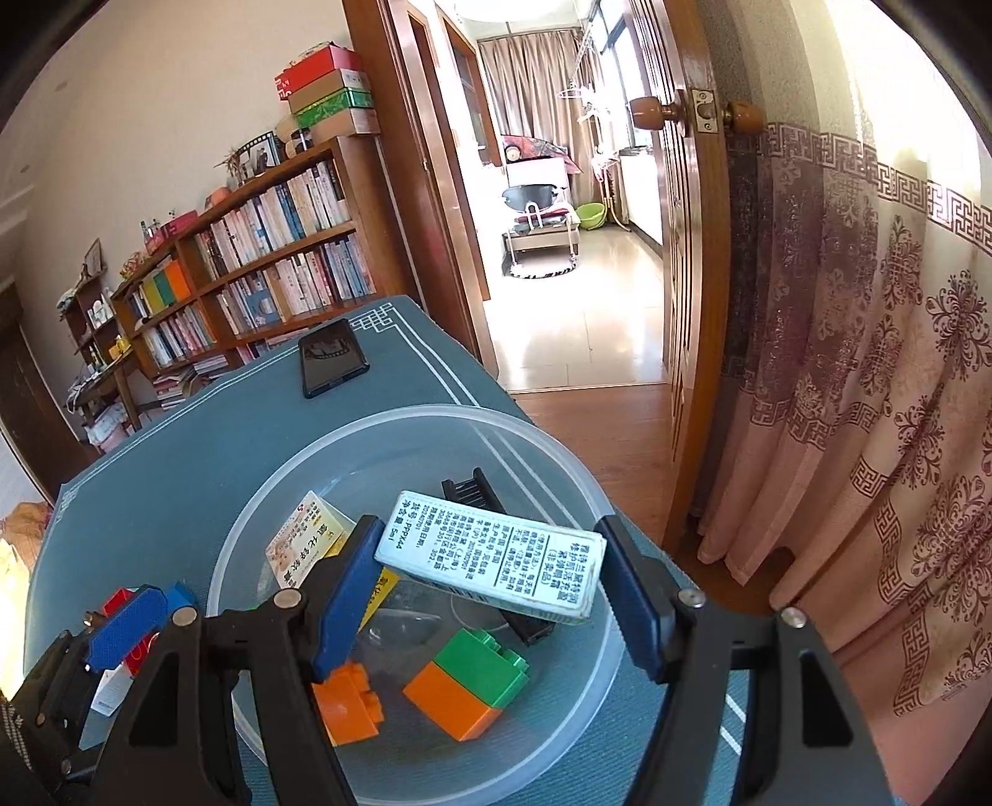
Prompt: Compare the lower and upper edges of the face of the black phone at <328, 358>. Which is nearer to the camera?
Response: lower

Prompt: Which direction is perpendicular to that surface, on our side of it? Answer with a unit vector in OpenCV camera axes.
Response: [-0.15, -0.76, -0.63]

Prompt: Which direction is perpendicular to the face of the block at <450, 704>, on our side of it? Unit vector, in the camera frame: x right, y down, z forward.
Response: [-0.19, -0.74, -0.65]

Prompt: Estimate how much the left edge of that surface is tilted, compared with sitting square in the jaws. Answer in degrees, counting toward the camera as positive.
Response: -12

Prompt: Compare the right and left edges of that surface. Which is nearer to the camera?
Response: right

